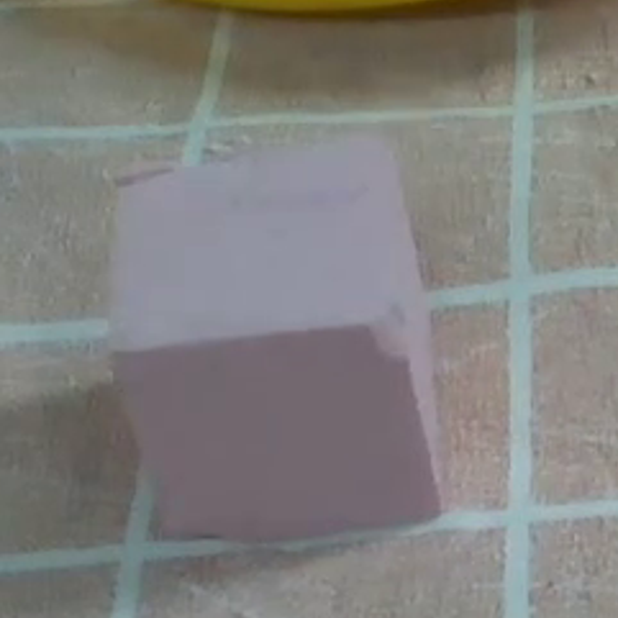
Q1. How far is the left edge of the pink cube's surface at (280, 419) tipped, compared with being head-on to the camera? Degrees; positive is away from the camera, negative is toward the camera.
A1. 3

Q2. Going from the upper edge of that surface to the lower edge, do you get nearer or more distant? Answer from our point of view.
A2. more distant

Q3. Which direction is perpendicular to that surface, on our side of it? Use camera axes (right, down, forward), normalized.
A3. [-0.04, 0.66, -0.75]

